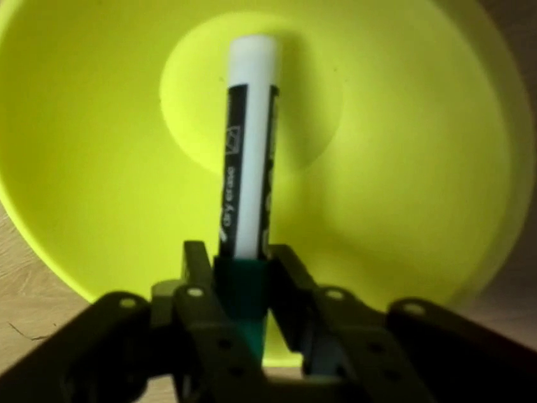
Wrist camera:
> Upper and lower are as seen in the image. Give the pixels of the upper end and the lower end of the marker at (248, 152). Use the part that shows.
(255, 35) and (242, 259)
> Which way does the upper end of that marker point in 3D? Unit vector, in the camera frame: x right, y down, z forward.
(0.05, -1.00, 0.02)
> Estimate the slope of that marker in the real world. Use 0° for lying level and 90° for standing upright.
37°
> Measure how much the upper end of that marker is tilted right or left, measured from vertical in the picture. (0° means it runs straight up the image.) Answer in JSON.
{"direction": "right", "degrees": 3}
